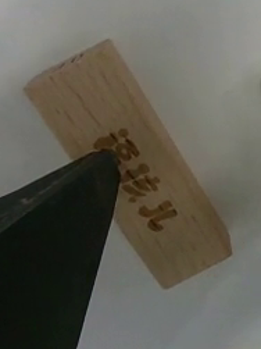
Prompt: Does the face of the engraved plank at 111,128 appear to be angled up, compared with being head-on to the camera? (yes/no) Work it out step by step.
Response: Normal (right, down, forward): [-0.09, 0.37, -0.92]
Result: No.

